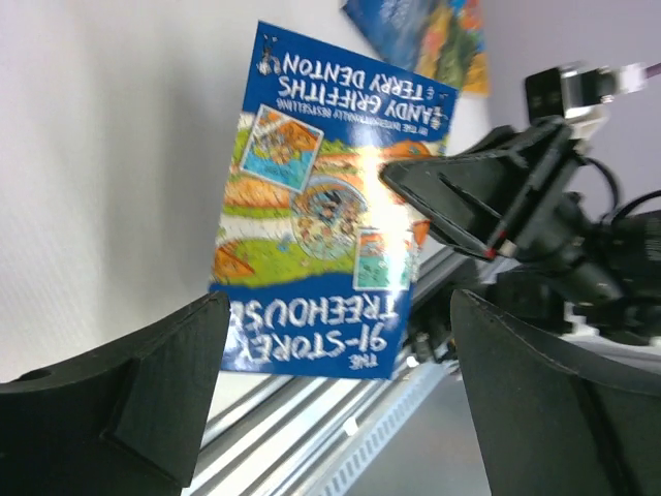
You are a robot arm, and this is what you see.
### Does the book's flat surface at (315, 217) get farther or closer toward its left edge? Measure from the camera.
closer

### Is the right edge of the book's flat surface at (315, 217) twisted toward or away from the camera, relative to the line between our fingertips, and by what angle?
away by 20 deg

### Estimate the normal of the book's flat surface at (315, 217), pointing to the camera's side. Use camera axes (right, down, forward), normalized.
x=0.31, y=0.12, z=-0.94

